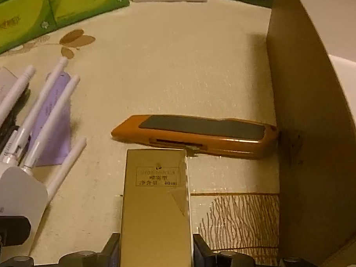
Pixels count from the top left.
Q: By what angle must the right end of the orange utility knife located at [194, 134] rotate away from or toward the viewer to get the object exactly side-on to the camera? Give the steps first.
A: Ends: right [276, 143]; left [111, 127]
Axis, left to right (right, down, forward): [0.99, 0.09, -0.09]
Result: Turn it 2° away from the viewer.
